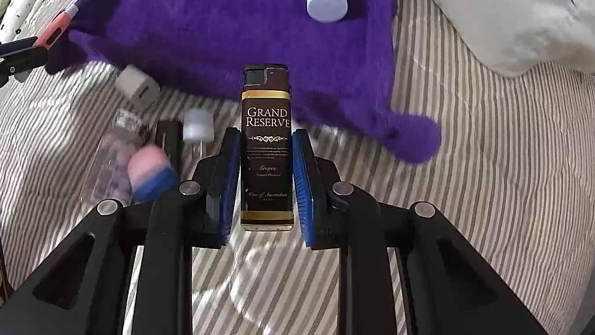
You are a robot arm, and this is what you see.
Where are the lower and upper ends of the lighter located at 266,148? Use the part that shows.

268,231 and 265,64

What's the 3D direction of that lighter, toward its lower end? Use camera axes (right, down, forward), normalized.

[0.04, 1.00, -0.02]

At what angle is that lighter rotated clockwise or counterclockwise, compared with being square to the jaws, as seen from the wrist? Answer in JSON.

{"direction": "CCW", "degrees": 2}

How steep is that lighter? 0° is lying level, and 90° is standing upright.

10°

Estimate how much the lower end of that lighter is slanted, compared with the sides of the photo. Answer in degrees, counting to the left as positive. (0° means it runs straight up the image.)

-1

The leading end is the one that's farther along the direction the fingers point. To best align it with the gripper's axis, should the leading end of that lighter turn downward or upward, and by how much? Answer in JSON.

{"turn": "down", "degrees": 53}

